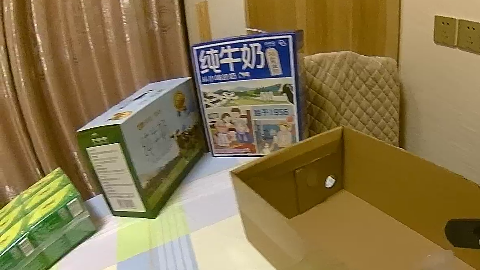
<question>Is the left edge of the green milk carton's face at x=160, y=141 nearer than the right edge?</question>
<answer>yes</answer>
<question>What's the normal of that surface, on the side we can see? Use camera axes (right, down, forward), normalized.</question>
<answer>[0.93, -0.02, -0.36]</answer>
